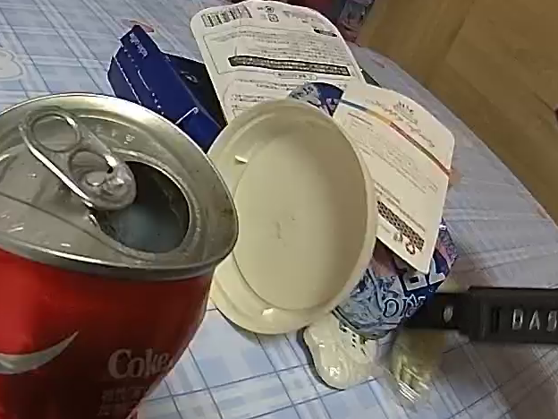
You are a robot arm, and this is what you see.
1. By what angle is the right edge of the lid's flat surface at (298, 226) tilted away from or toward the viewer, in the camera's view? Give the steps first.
Normal (right, down, forward): [-0.57, -0.15, -0.81]
Result: Toward the viewer by 33°.
